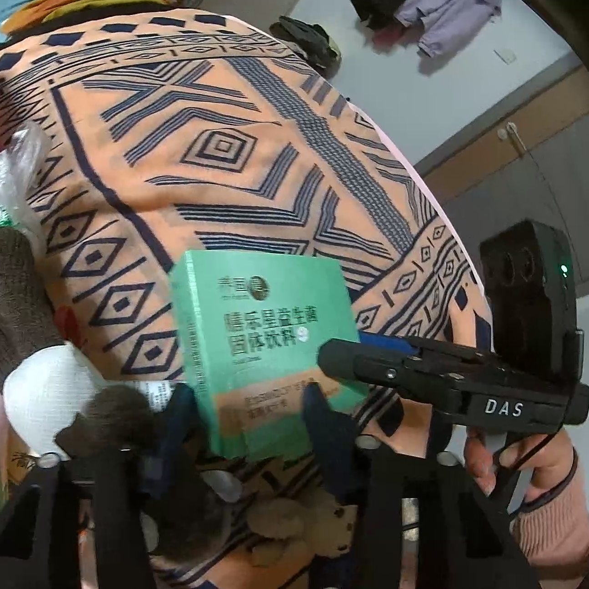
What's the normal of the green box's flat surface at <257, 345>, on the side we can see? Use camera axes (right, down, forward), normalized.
[0.64, -0.30, -0.71]
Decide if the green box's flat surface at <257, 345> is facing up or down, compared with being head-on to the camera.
up
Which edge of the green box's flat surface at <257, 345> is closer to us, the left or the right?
left
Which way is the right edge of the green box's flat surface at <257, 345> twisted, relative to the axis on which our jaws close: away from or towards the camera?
away
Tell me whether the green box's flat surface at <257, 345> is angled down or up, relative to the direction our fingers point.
up
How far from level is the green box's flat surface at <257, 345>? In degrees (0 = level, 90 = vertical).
10 degrees
